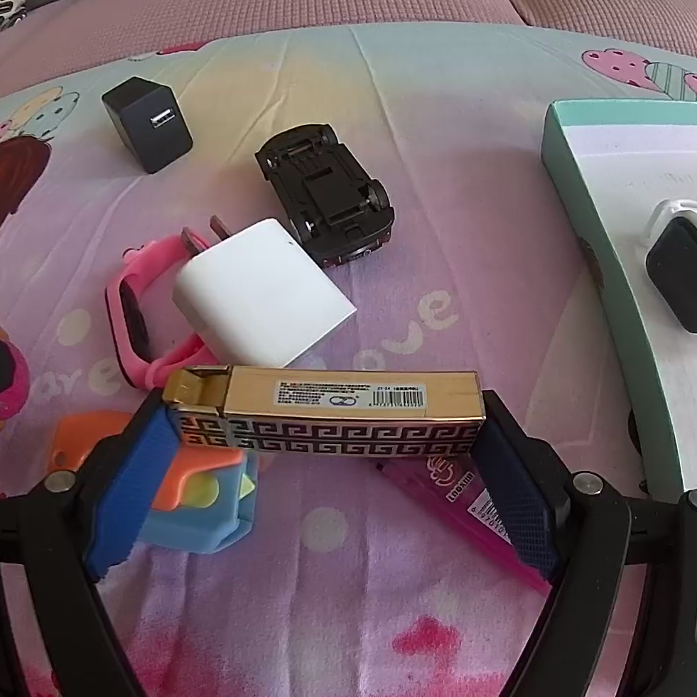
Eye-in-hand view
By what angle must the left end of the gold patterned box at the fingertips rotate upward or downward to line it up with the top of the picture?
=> Turn it down by 2 degrees
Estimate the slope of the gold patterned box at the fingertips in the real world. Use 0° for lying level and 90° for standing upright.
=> 7 degrees
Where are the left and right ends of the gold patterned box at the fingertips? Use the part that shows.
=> <162, 402> and <483, 414>
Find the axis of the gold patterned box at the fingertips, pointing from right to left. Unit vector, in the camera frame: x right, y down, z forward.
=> [-1.00, -0.03, -0.01]
